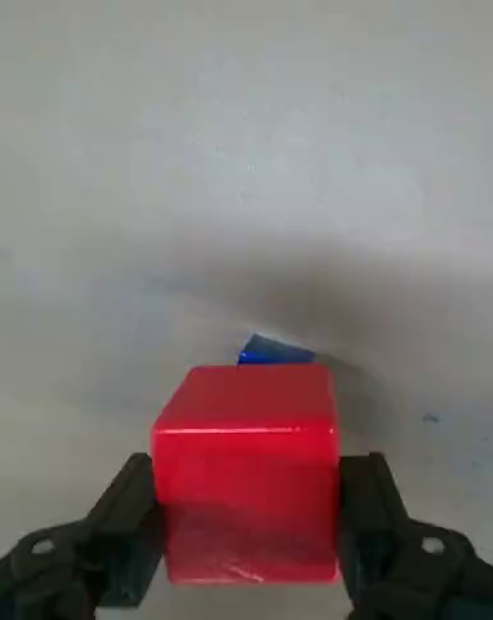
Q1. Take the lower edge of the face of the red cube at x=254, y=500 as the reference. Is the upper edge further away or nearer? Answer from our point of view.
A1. nearer

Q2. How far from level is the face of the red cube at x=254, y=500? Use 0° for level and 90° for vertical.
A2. 2°

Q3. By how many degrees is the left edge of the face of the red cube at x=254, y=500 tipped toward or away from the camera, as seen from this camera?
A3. 6° away

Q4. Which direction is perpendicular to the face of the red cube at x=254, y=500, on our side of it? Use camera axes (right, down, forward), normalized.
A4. (-0.11, 0.15, -0.98)

